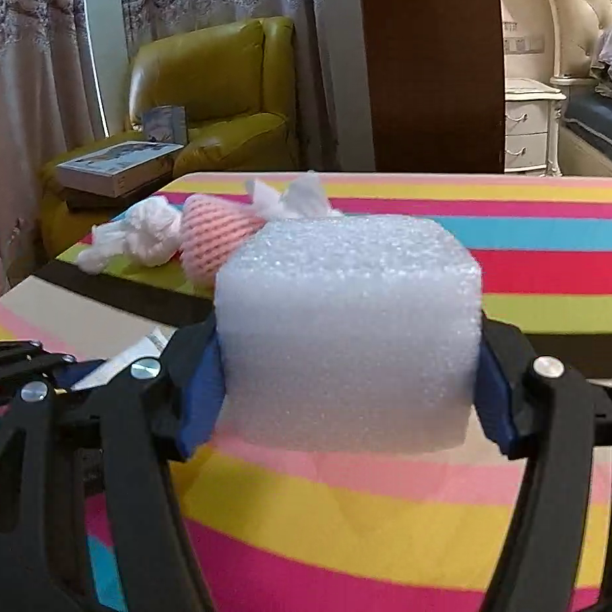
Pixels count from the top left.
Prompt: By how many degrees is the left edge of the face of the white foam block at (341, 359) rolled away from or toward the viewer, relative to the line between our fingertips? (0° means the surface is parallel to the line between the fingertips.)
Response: away from the viewer by 2°

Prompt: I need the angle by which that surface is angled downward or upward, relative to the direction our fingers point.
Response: upward by 13°

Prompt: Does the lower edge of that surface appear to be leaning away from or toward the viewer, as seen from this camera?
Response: away from the viewer

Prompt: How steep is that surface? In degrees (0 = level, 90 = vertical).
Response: 68°

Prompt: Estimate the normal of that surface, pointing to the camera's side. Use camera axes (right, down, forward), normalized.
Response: (-0.13, 0.31, -0.94)

